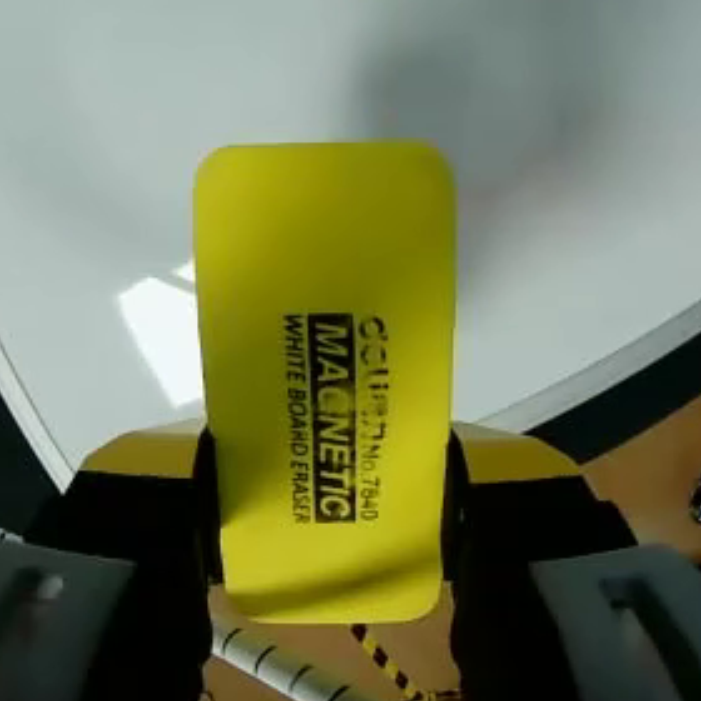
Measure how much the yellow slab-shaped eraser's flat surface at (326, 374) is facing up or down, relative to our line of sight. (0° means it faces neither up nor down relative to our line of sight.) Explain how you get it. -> Normal (right, down, forward): (0.06, 0.22, -0.97)
Result: 15° down
